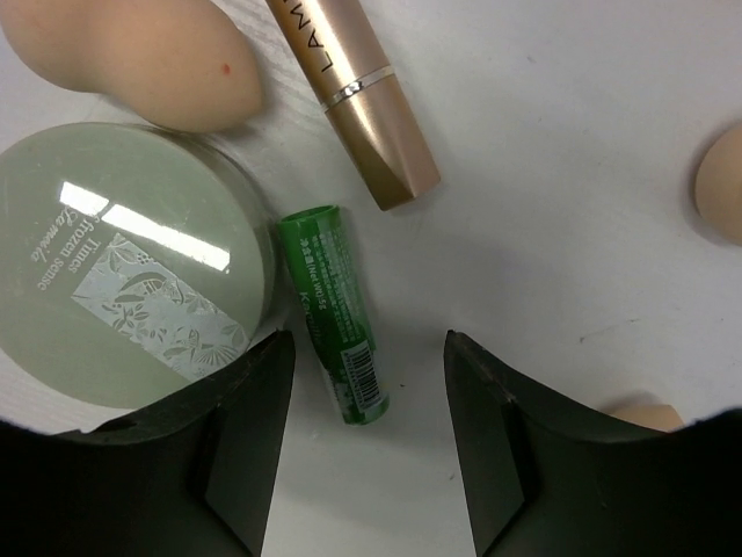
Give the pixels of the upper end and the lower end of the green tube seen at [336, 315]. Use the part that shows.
[305, 211] and [368, 423]
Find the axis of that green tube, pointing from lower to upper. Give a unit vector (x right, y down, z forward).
[-0.25, -0.93, -0.27]
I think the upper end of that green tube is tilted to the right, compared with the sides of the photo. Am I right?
No.
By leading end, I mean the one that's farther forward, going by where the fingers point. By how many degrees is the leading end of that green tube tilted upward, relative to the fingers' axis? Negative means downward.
57
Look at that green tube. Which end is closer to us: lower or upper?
The upper end.
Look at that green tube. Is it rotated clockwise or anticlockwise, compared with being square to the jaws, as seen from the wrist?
Anticlockwise.
